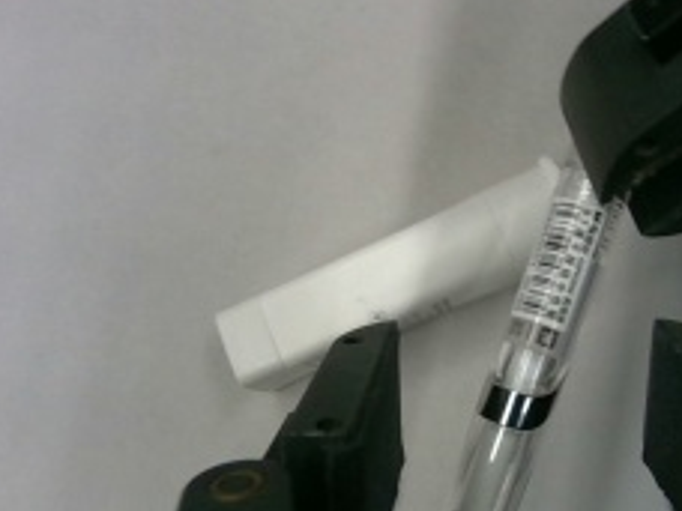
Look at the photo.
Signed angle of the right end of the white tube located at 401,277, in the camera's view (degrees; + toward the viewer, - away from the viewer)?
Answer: 7
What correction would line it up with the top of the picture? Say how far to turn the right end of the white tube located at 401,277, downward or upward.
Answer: turn it 25 degrees downward
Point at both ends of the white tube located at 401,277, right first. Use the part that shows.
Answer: 570,198 and 227,358
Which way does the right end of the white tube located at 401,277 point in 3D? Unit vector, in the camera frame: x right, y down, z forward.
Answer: (0.89, -0.43, -0.18)
